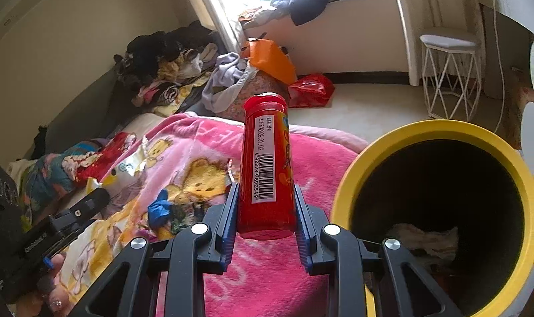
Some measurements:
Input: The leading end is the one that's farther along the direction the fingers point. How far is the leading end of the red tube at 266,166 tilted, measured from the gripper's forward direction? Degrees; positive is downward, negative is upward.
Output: -39
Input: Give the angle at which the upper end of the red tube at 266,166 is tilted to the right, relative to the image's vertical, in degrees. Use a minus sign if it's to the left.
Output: 1
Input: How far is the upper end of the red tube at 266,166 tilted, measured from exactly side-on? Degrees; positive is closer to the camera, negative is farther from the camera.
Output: -33
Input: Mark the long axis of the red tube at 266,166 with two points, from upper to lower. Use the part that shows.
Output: 268,92 and 264,240
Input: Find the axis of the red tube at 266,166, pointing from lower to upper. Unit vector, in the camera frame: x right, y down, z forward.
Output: x=0.02, y=-0.86, z=0.51
